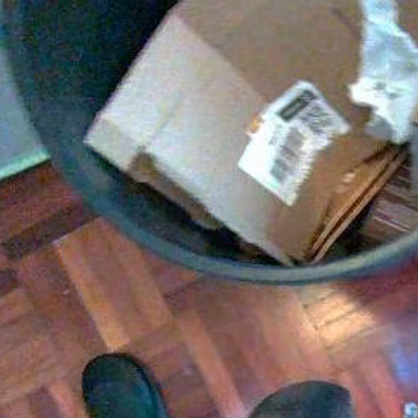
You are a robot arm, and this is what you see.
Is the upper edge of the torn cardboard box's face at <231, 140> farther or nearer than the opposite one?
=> farther
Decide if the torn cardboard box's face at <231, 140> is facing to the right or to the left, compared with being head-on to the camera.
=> to the right
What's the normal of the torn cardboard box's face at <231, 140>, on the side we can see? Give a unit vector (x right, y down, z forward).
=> (0.52, -0.23, -0.82)
